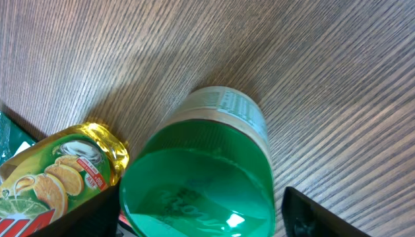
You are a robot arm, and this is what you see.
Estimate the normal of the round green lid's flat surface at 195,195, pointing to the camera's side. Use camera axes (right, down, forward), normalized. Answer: (-0.16, 0.31, -0.94)
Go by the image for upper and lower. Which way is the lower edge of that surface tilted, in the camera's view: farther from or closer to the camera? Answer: farther
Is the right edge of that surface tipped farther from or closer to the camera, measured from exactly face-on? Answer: closer
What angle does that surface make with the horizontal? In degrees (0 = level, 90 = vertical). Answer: 7°
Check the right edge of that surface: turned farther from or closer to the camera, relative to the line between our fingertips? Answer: closer
